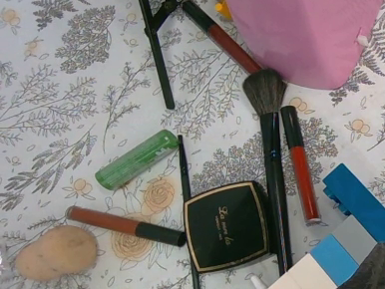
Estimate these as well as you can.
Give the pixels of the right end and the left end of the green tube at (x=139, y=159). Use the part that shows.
(x=175, y=135) and (x=100, y=184)

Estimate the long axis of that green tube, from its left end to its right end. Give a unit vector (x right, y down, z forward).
[0.79, -0.58, -0.19]

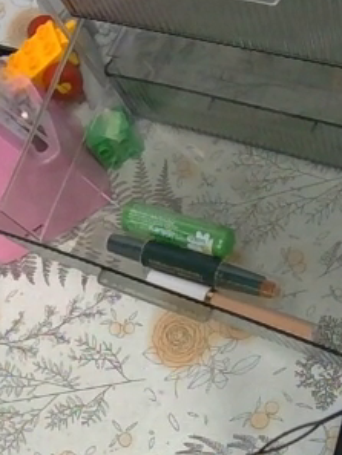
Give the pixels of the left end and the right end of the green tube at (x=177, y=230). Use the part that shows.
(x=120, y=215) and (x=233, y=244)

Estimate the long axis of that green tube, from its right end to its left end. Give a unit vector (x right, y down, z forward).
[-0.86, -0.22, 0.46]

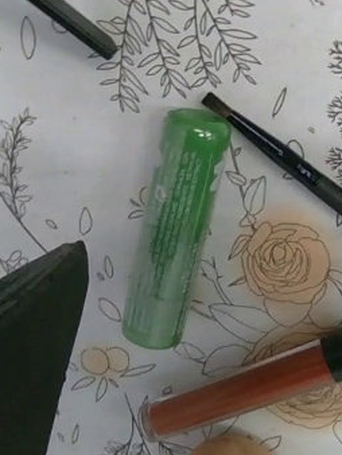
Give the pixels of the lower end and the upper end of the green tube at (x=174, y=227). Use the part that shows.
(x=146, y=347) and (x=202, y=109)

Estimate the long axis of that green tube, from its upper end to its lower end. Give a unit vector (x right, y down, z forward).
[-0.21, 0.90, 0.39]

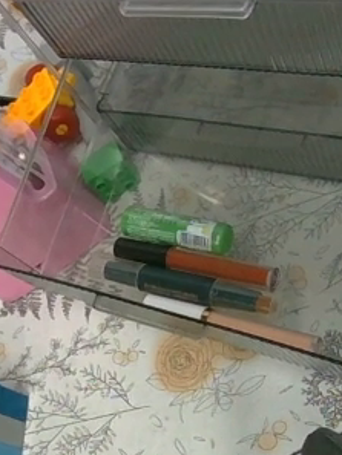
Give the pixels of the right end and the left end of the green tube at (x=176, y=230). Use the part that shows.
(x=233, y=241) and (x=120, y=219)

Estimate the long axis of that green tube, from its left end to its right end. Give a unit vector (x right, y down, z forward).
[0.85, 0.16, -0.51]

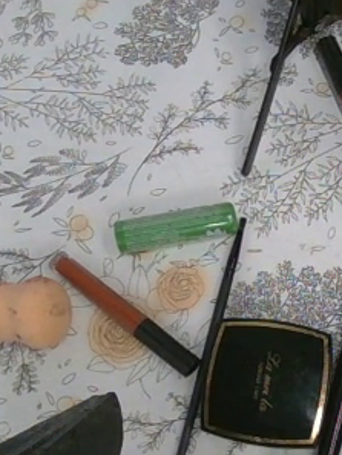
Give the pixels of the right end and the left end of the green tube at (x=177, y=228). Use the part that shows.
(x=238, y=216) and (x=116, y=240)

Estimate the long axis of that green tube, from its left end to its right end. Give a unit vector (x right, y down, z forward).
[0.97, -0.21, -0.11]

